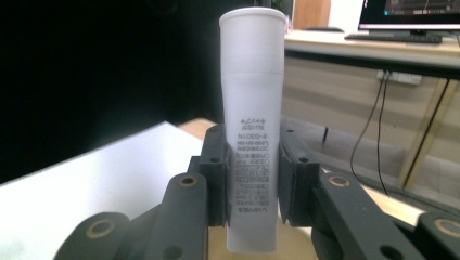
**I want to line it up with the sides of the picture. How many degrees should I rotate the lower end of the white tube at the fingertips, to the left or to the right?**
0 degrees.

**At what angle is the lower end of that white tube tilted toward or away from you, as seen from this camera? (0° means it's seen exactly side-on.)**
7 degrees away from me.

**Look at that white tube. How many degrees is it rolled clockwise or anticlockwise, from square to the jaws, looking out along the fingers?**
1 degree anticlockwise.

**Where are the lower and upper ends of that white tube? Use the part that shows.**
(253, 253) and (254, 7)

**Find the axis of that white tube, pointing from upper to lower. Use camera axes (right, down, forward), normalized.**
x=0.00, y=1.00, z=0.09

